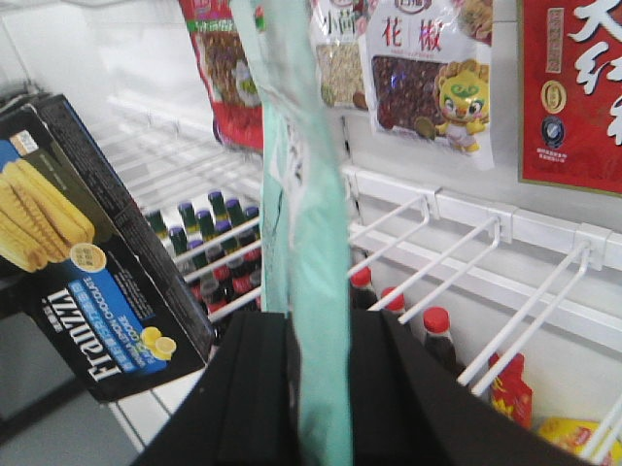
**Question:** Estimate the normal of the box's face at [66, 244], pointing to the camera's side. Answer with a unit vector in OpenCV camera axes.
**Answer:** x=0.09, y=0.48, z=-0.87

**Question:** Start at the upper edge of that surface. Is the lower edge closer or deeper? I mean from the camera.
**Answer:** Deeper.

